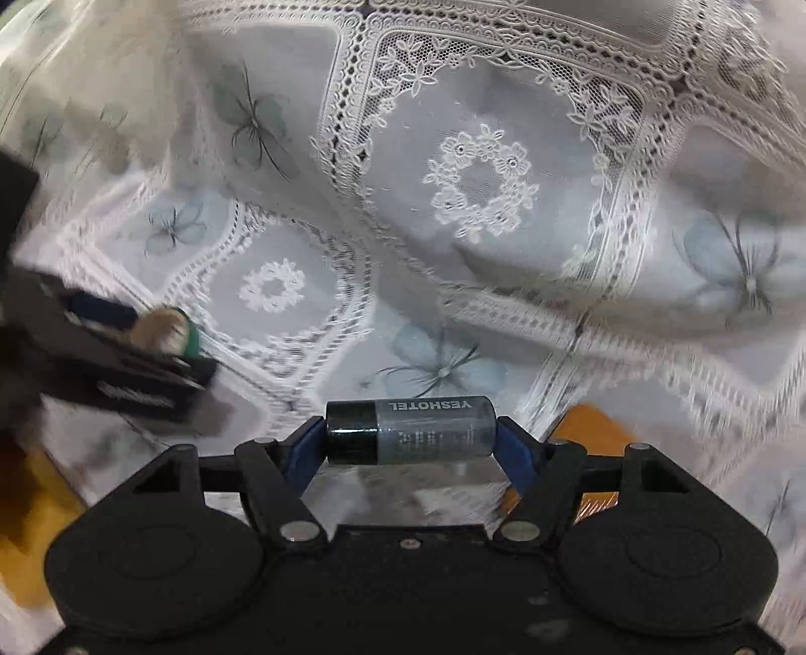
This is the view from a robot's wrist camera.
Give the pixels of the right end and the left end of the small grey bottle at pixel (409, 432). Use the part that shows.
(497, 426) and (322, 434)

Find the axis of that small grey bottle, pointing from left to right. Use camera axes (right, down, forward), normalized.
x=1.00, y=-0.03, z=0.06

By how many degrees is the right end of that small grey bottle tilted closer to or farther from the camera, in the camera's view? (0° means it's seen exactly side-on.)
farther from the camera by 4°

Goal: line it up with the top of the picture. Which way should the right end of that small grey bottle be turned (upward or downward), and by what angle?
turn it downward by 3°

